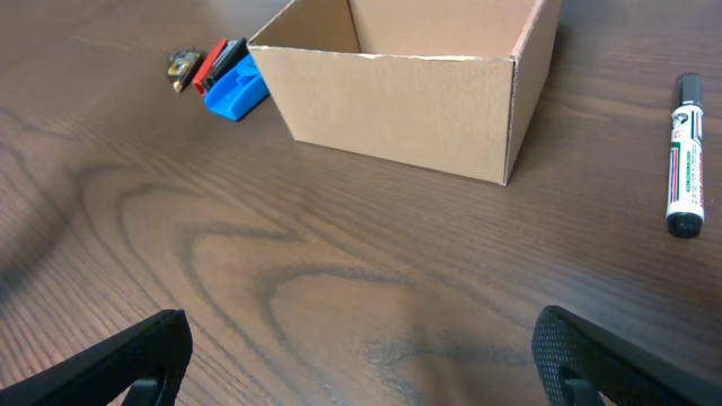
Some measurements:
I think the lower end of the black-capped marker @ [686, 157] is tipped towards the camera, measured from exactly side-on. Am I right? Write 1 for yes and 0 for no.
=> 1
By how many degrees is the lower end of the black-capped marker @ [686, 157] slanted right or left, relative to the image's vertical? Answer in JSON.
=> {"direction": "left", "degrees": 2}
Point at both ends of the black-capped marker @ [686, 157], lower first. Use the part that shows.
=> [683, 237] and [690, 73]
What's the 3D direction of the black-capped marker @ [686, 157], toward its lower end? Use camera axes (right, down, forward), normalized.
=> x=-0.46, y=0.74, z=-0.49
